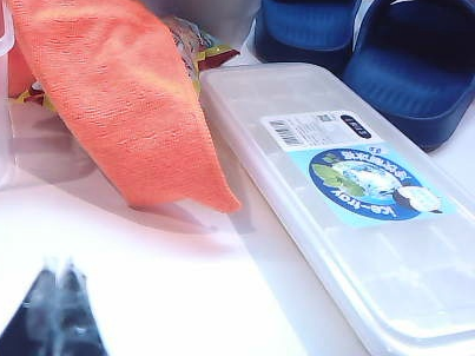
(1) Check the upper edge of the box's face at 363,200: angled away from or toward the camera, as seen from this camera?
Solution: Away
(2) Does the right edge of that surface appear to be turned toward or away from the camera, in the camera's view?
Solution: Away
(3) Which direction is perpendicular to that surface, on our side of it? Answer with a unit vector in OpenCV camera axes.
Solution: x=0.10, y=-0.76, z=-0.64
